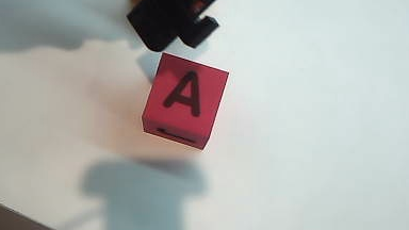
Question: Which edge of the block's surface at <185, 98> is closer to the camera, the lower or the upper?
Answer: the lower edge

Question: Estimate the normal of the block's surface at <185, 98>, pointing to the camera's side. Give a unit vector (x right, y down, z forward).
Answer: x=0.09, y=-0.22, z=-0.97

